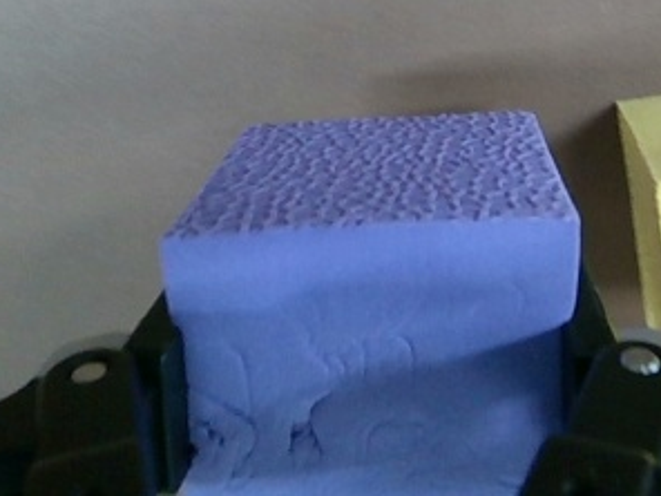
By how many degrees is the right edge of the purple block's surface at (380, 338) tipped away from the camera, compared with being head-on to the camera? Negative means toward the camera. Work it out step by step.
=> Normal (right, down, forward): x=-0.10, y=0.44, z=-0.89
Result: -3
